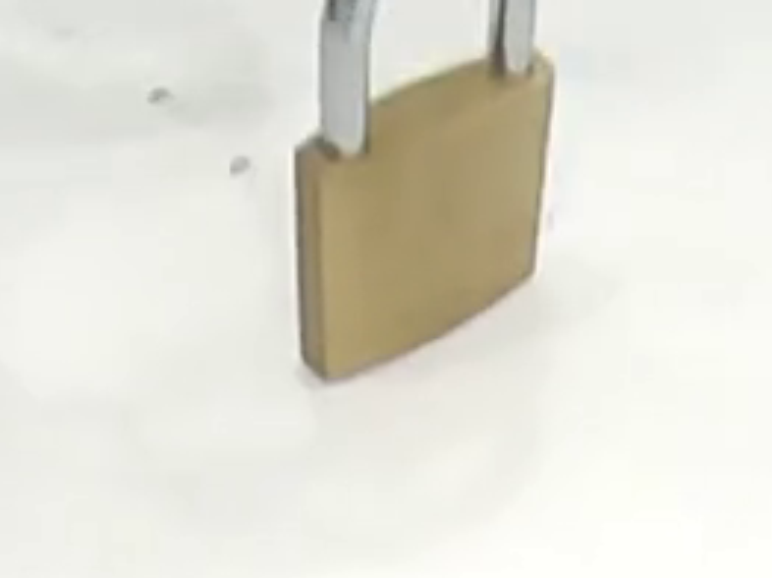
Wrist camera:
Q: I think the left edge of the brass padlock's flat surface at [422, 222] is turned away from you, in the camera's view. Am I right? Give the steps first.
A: Normal (right, down, forward): [0.57, 0.41, -0.71]
Result: no
